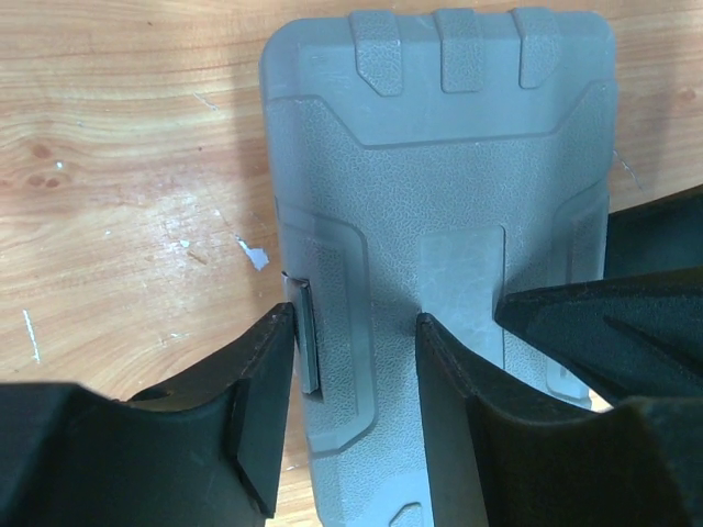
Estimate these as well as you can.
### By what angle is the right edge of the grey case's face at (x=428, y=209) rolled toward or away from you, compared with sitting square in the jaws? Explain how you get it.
Normal (right, down, forward): x=0.20, y=0.22, z=-0.96
Line between the fingertips: x=1.00, y=0.02, z=-0.02
Result: 13° away

